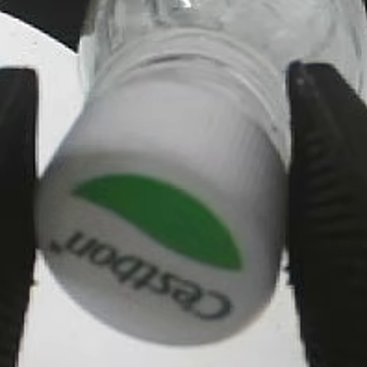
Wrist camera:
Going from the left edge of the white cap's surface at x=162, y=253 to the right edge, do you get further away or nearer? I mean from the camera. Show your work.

Normal (right, down, forward): (-0.22, 0.56, -0.80)
Result: Nearer.

